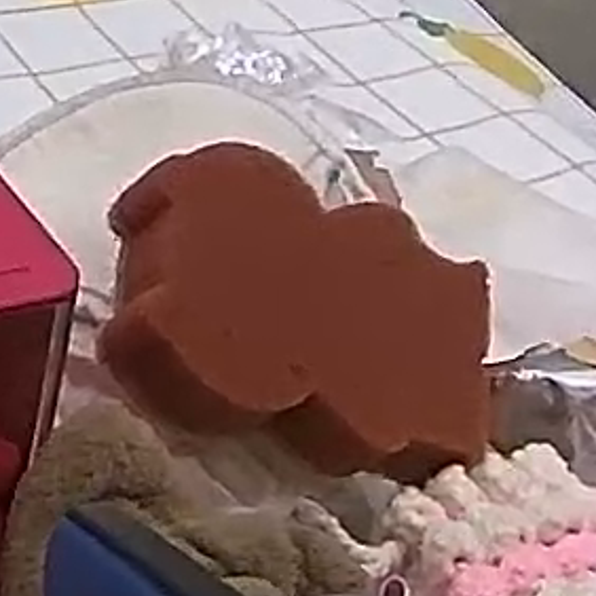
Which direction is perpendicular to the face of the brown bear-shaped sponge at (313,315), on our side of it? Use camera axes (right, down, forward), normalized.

(0.60, -0.30, -0.74)

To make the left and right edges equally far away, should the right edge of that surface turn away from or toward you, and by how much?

Turn it 40° toward me

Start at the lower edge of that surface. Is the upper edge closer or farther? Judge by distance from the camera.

Farther

